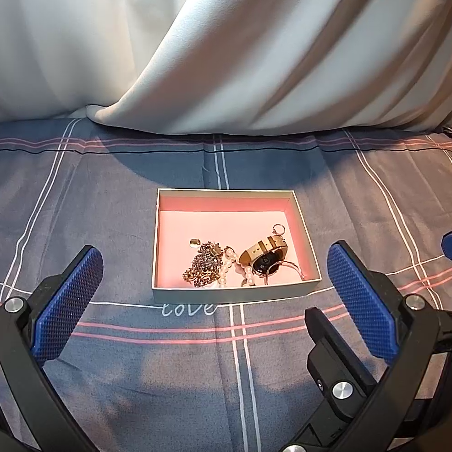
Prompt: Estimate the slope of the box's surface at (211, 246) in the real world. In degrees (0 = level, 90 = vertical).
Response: 1°

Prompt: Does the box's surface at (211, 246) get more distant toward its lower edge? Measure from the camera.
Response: nope

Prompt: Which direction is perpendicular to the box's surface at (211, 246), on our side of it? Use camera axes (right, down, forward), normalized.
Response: x=0.13, y=-0.58, z=-0.81

